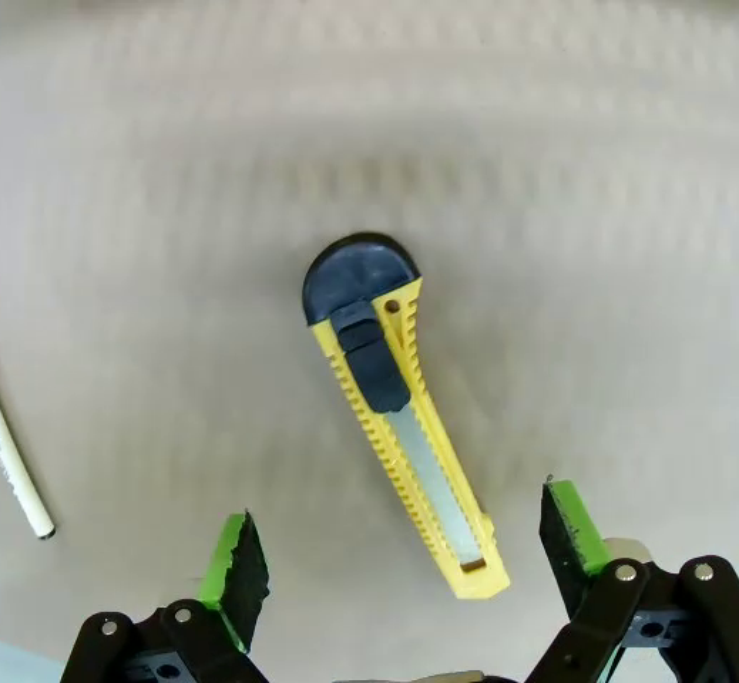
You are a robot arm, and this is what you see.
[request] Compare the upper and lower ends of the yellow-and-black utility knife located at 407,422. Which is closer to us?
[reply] Upper.
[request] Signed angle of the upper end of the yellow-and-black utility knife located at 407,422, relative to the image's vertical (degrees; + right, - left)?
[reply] -23
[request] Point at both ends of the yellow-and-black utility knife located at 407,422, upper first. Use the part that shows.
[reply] 331,244 and 483,600
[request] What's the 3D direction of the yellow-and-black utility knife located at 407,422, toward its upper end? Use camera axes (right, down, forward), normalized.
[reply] x=-0.38, y=-0.88, z=-0.30
